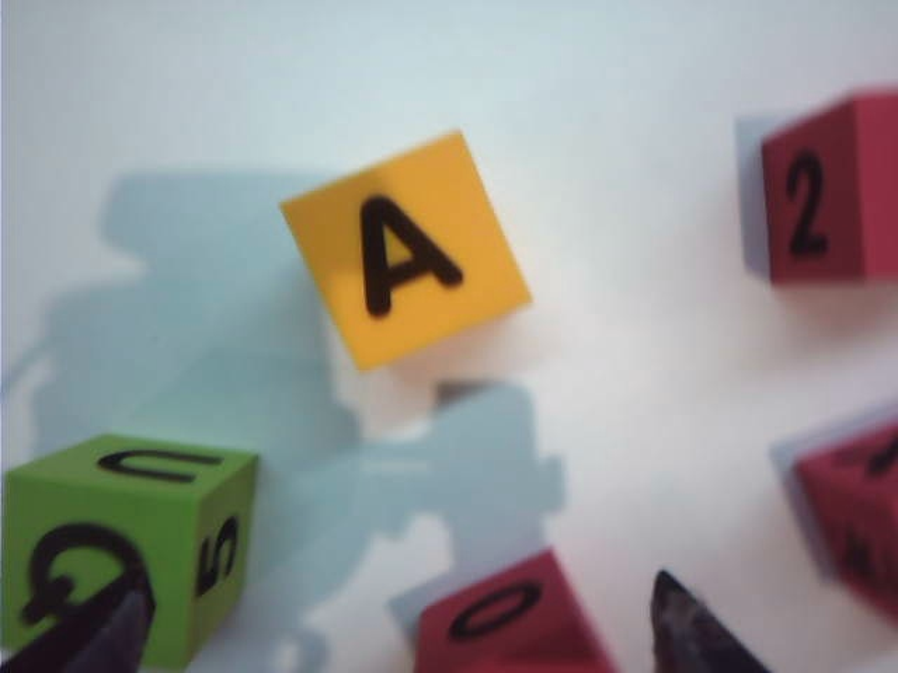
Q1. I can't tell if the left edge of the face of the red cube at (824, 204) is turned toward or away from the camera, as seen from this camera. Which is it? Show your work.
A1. Normal (right, down, forward): (-1.00, 0.10, 0.01)
Result: away

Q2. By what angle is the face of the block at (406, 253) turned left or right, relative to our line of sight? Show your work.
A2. Normal (right, down, forward): (-0.02, 0.06, -1.00)
Result: left by 5 degrees

